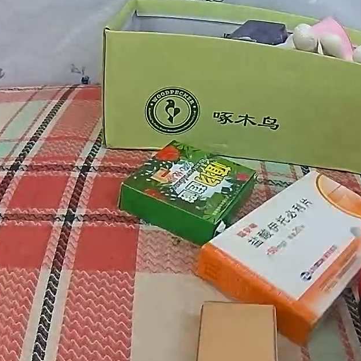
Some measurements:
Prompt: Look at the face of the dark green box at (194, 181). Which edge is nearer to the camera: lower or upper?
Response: the lower edge

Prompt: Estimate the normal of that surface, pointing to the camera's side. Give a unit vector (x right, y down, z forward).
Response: x=0.08, y=-0.80, z=-0.59

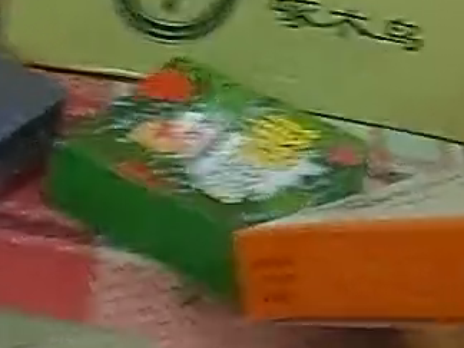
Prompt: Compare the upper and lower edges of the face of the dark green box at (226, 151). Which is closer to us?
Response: the lower edge

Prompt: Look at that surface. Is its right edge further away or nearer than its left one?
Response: further away

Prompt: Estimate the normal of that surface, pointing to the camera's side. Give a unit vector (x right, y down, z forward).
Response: x=0.23, y=-0.80, z=-0.56

